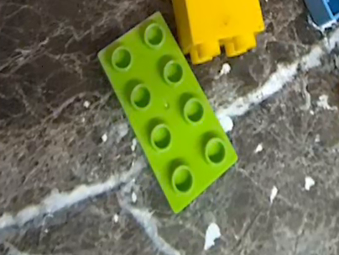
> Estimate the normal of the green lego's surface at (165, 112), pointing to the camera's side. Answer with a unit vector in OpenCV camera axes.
[0.12, -0.02, -0.99]
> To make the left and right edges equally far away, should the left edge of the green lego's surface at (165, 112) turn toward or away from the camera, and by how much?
turn it away from the camera by 6°
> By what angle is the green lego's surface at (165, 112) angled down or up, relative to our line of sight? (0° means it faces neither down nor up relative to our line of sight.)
up by 2°
